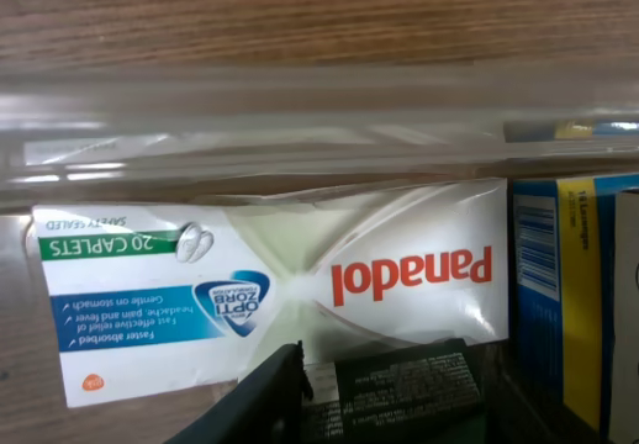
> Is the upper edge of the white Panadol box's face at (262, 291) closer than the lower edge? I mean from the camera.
Yes.
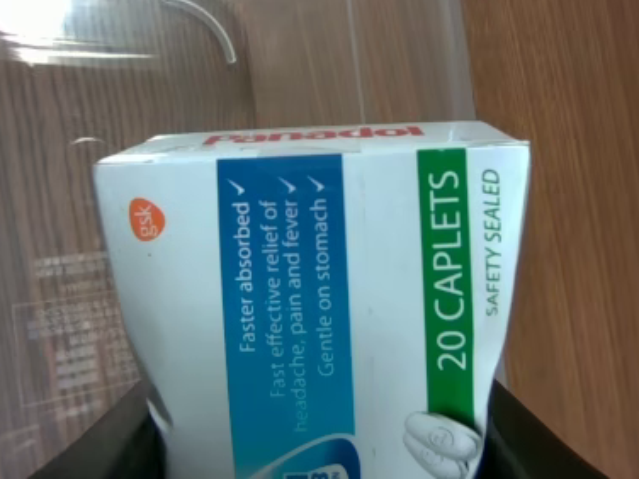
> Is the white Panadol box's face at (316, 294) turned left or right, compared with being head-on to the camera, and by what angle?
1 deg right.
